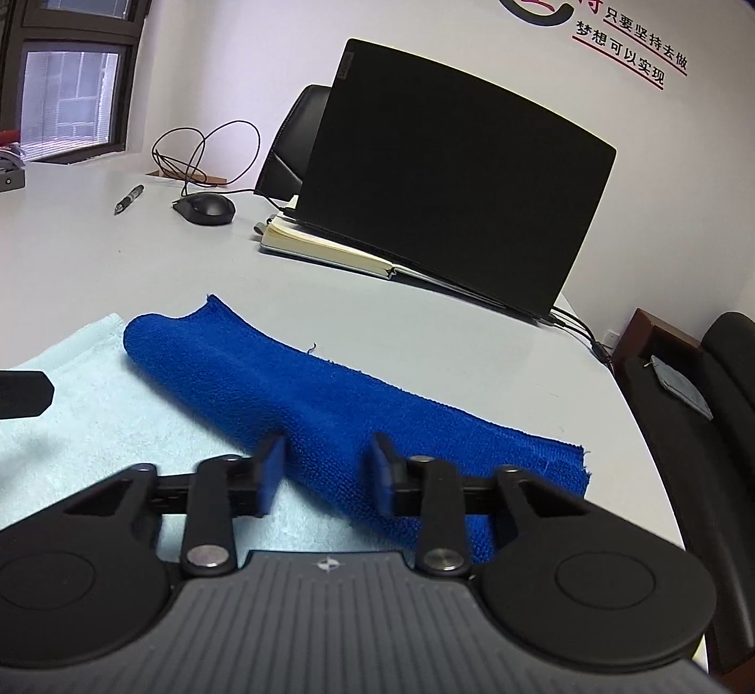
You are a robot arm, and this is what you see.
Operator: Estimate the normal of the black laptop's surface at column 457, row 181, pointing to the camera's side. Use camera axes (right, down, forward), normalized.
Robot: x=-0.12, y=0.45, z=-0.88
